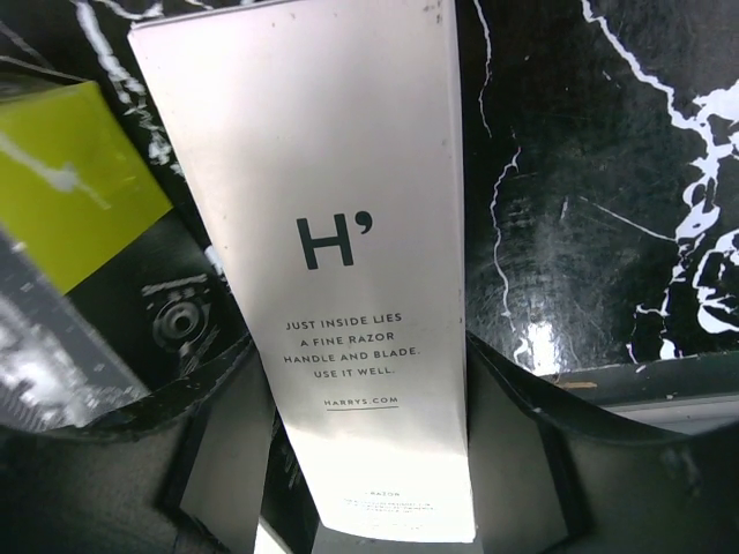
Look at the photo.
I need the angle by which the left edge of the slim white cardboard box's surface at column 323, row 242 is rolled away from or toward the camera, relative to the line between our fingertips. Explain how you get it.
Normal (right, down, forward): (-0.09, 0.53, -0.84)
Line between the fingertips: (1.00, -0.01, -0.01)
Result: Away from the camera by 5 degrees
